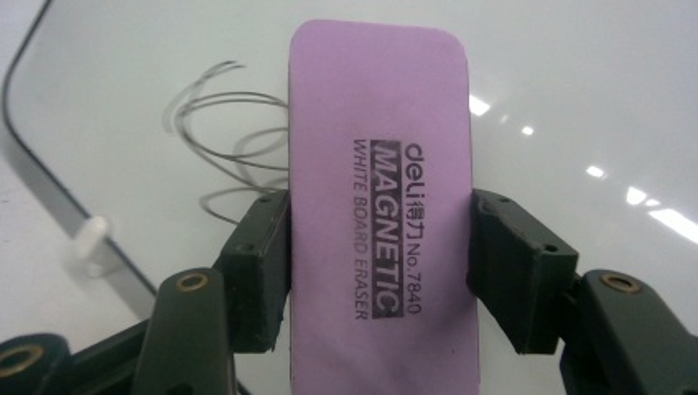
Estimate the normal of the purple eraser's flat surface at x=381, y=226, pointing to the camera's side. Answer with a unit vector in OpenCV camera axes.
x=0.11, y=-0.06, z=-0.99
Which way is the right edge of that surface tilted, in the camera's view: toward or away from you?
away
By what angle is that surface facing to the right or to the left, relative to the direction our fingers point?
6° right
